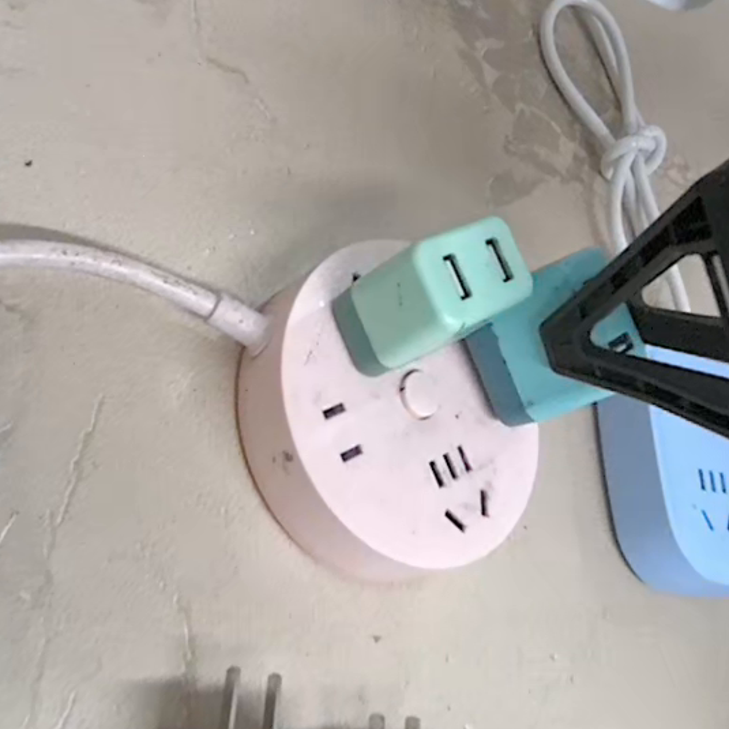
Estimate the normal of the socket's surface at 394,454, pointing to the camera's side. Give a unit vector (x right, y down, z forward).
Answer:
x=0.55, y=-0.29, z=-0.79
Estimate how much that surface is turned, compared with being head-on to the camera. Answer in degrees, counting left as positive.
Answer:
-36
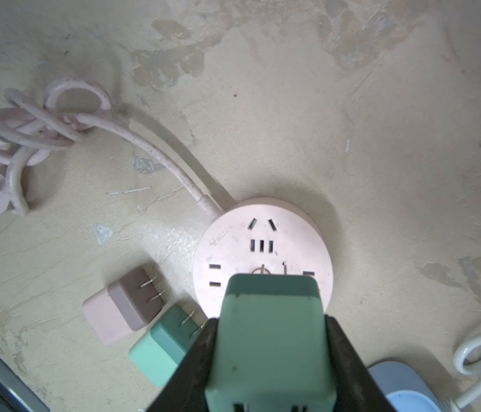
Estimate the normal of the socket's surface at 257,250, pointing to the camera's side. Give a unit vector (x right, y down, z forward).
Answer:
x=-0.21, y=0.17, z=-0.96
